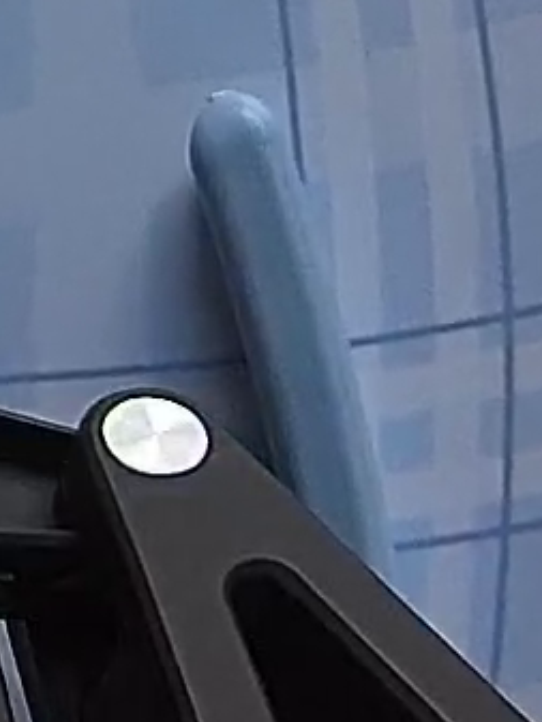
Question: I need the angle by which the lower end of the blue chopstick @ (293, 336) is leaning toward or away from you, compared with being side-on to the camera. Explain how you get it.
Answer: Ends: lower (358, 579); upper (211, 94)
Axis, upper to lower (right, down, forward): [0.34, 0.94, 0.02]
Result: 1 deg away

